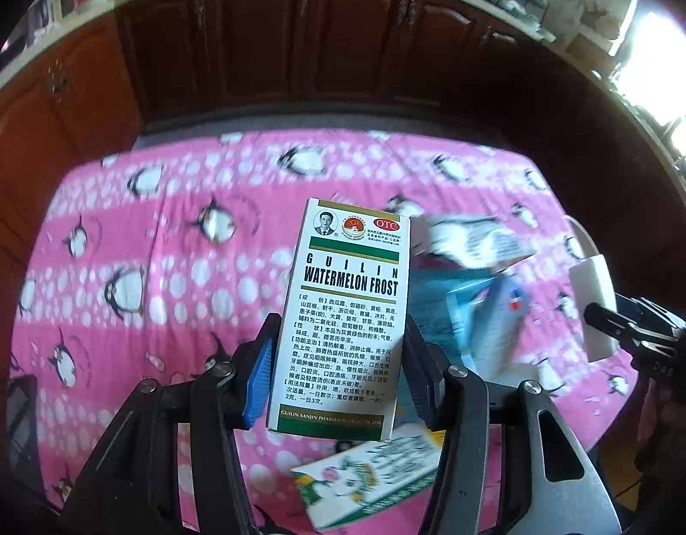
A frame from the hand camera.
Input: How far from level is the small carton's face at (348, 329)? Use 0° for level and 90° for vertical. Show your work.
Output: Normal (right, down, forward): [0.16, -0.33, -0.93]
Up: [0.15, -0.43, -0.89]
Result: 6°
